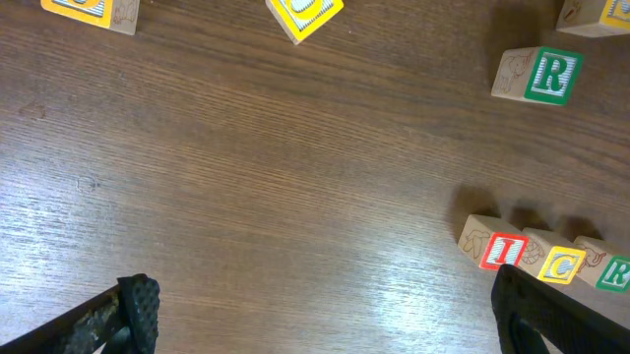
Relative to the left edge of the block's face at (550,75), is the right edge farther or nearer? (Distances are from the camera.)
farther
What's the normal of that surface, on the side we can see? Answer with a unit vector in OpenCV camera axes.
[0.10, 0.30, -0.95]
